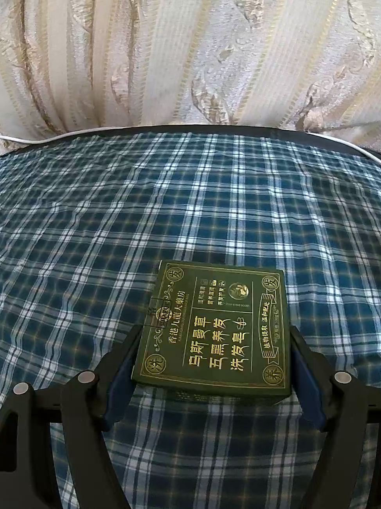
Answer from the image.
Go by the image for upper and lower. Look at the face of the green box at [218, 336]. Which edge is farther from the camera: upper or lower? Upper
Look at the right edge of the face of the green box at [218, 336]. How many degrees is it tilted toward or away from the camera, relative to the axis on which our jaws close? 1° away
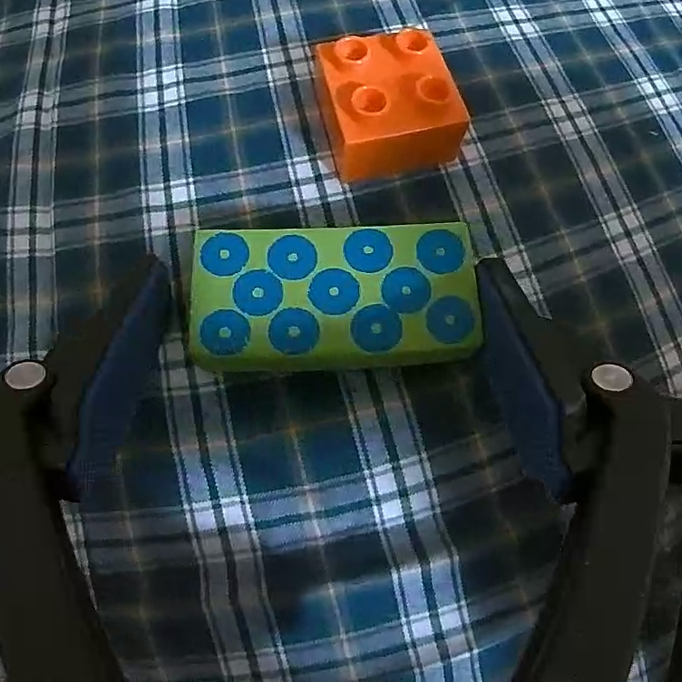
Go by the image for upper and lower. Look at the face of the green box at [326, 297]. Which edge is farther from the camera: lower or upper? Upper
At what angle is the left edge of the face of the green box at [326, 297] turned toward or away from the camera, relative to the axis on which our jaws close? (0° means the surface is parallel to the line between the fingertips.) 1° away
